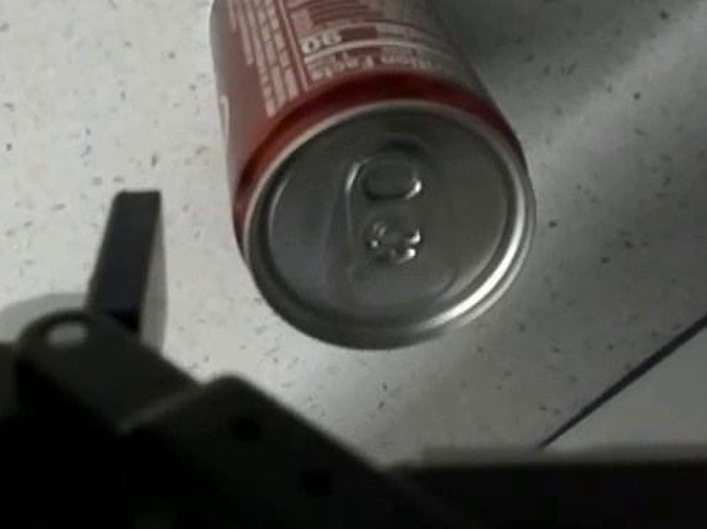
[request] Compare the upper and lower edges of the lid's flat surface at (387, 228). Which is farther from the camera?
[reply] lower
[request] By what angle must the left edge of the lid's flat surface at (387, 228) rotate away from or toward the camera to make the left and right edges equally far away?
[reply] turn it away from the camera by 12°
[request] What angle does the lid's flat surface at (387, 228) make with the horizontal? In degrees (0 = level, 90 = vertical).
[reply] 5°
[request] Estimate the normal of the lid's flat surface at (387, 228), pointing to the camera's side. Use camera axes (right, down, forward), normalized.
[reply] [0.15, 0.52, -0.84]
